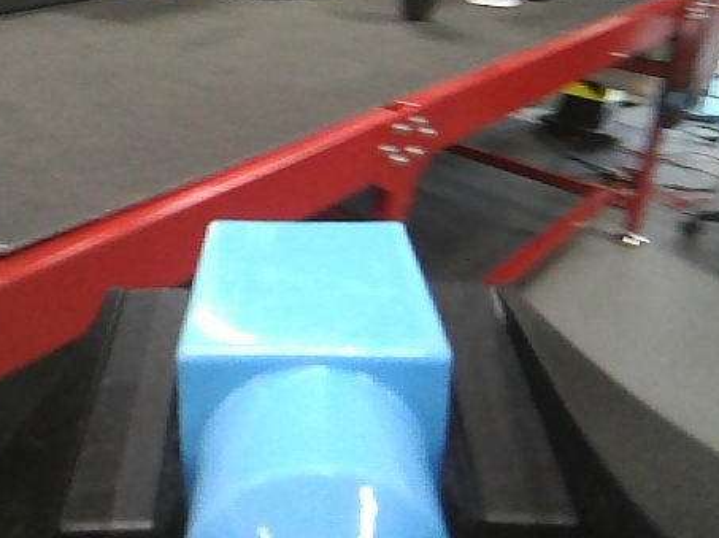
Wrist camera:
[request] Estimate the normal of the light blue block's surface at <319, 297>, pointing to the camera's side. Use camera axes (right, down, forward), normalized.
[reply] (0.11, -0.85, -0.51)
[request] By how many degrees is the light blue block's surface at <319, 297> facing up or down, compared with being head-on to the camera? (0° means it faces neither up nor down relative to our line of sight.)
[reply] 57° up
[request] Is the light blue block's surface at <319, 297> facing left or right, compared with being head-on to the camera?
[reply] right
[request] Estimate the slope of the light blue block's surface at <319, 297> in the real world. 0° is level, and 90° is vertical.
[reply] 3°
